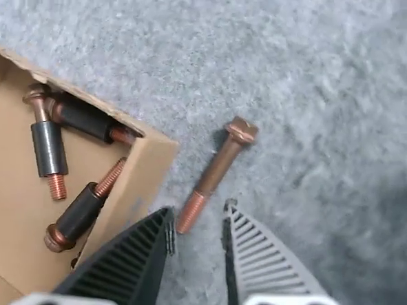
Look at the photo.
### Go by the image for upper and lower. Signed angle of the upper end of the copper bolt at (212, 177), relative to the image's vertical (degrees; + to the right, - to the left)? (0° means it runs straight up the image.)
33

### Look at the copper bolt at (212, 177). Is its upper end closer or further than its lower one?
Closer.

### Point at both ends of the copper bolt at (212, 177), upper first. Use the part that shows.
(248, 121) and (177, 232)

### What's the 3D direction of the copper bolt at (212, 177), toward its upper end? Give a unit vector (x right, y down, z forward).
[0.51, -0.83, -0.22]

